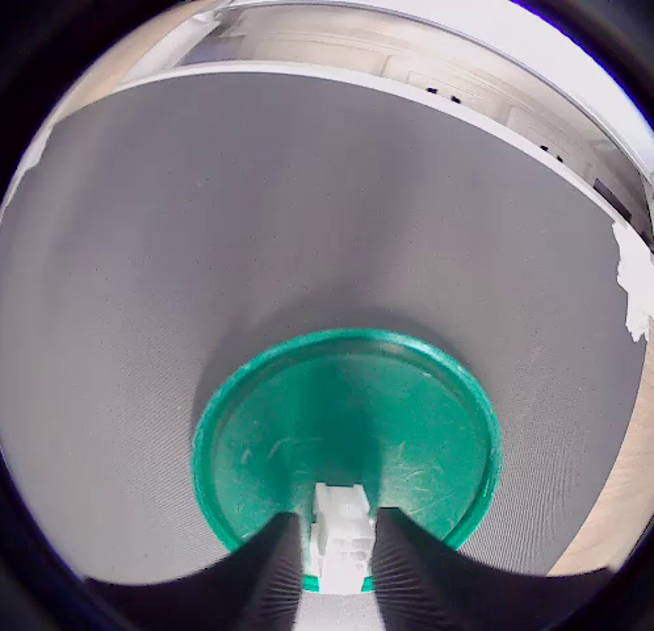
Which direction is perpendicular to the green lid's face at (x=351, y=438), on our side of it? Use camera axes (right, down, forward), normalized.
[0.04, 0.01, -1.00]

